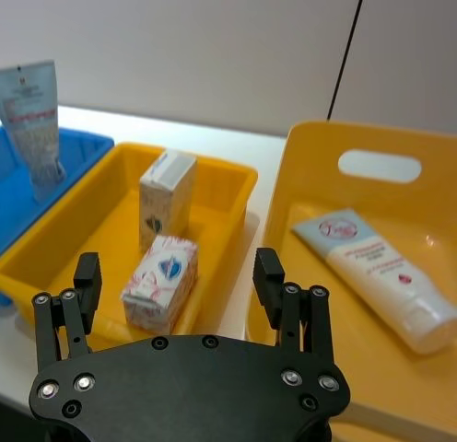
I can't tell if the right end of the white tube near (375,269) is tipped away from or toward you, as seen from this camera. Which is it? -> Toward
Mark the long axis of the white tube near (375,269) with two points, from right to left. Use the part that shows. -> (450,343) and (314,209)
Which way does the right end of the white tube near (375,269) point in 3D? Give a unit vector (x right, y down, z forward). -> [0.34, 0.55, -0.76]
